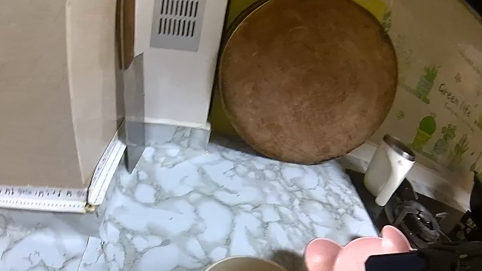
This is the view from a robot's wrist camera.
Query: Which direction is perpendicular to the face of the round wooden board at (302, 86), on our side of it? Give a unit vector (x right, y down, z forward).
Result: [0.19, 0.52, -0.83]
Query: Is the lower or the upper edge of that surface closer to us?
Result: upper
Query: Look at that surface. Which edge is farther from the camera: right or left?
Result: right
